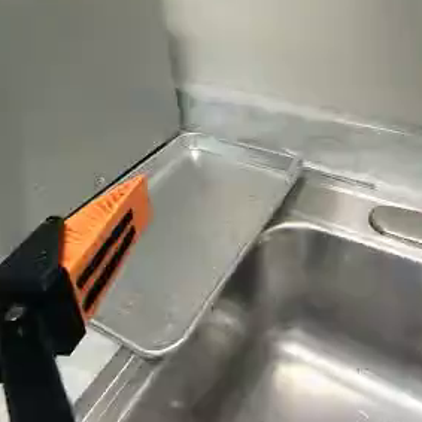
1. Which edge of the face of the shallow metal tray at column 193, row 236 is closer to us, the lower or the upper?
Lower.
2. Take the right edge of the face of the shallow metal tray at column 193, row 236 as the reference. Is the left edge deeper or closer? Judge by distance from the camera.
Deeper.
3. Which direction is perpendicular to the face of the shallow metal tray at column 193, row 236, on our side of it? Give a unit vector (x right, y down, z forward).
x=-0.12, y=-0.73, z=-0.67
